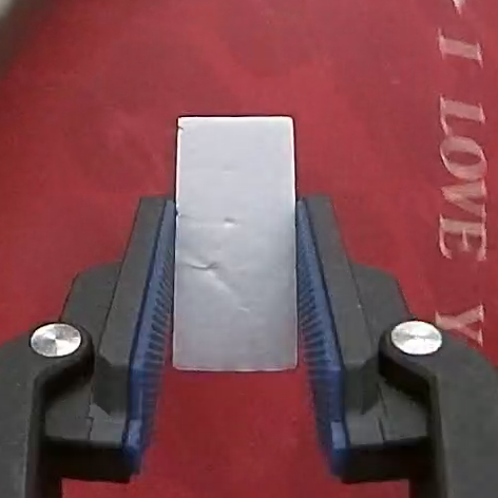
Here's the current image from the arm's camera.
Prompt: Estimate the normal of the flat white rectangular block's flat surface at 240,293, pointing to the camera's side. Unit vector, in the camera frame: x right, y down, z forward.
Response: (0.04, 0.01, -1.00)

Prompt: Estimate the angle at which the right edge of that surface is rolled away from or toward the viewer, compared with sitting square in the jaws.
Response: 0 degrees

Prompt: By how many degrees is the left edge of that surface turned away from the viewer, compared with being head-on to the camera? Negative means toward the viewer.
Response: -1

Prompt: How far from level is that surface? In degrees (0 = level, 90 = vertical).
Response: 15 degrees

